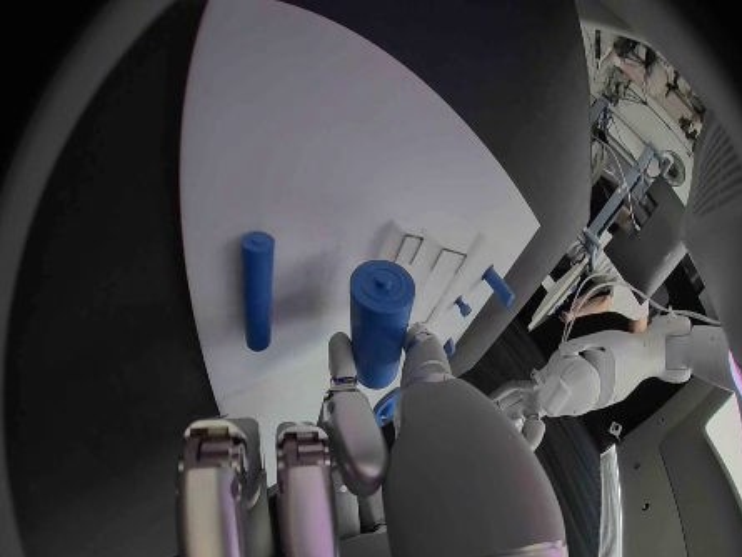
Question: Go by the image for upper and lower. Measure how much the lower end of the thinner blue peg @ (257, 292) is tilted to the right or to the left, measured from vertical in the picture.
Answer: 1 deg to the right

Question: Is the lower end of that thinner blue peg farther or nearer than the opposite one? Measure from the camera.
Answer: farther

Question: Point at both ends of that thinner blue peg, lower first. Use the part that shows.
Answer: (260, 351) and (258, 232)

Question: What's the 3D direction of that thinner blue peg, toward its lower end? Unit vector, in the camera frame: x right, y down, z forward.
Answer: (-0.33, 0.81, 0.49)

